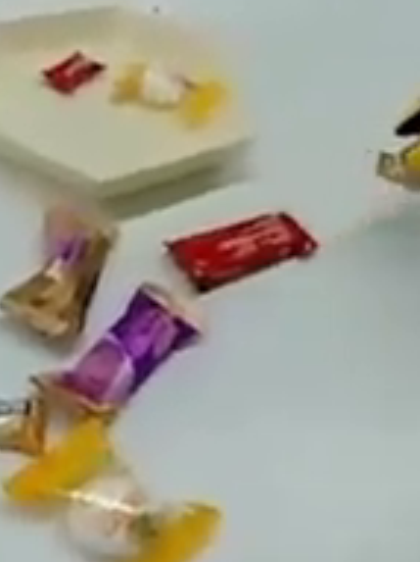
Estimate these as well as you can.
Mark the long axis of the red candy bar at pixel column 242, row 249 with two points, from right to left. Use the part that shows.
column 311, row 227 and column 173, row 270
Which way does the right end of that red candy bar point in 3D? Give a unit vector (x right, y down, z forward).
[0.85, -0.27, 0.46]
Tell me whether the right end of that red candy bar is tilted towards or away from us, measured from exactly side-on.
away
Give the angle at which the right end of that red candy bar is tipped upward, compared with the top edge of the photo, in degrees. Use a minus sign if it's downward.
17
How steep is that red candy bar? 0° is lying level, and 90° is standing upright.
2°
